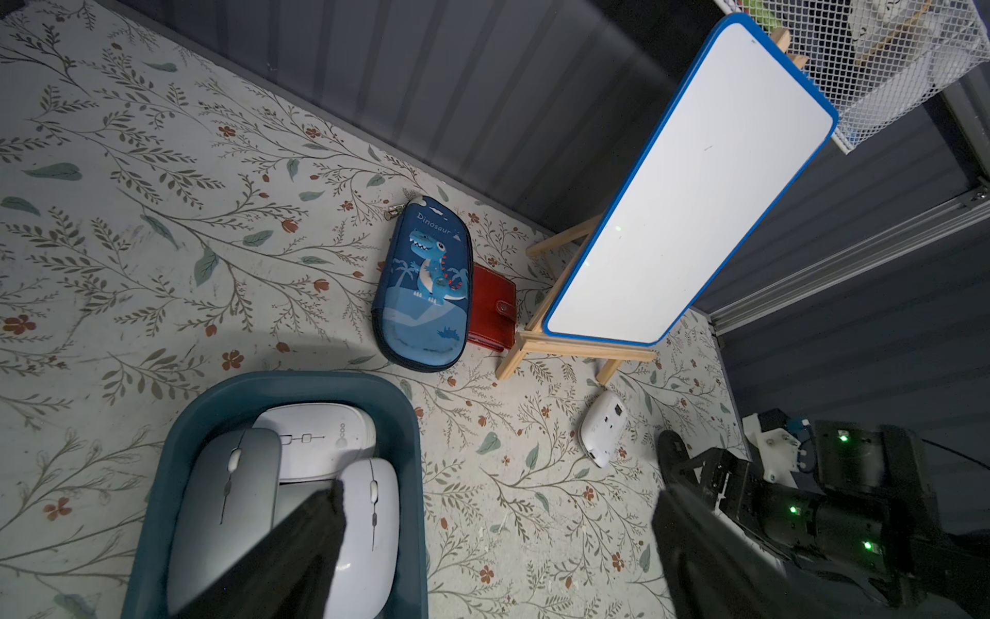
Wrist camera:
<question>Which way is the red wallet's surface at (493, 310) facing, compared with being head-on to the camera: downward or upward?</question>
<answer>Up</answer>
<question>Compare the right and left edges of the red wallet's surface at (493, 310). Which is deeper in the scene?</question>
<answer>Right</answer>
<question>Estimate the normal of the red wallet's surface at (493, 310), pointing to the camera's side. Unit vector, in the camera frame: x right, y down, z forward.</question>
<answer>[0.54, -0.43, -0.73]</answer>
